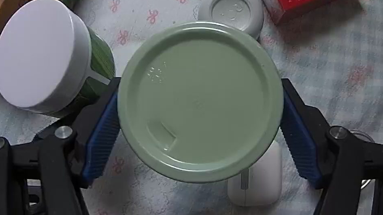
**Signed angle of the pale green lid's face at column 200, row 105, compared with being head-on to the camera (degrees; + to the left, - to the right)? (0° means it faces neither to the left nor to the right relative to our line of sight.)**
10

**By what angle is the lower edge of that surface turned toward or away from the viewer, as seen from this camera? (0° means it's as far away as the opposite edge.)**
5 deg toward the viewer

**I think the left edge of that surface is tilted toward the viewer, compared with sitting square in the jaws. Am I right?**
Nope

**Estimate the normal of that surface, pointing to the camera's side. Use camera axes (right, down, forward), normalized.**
(-0.21, -0.08, -0.97)

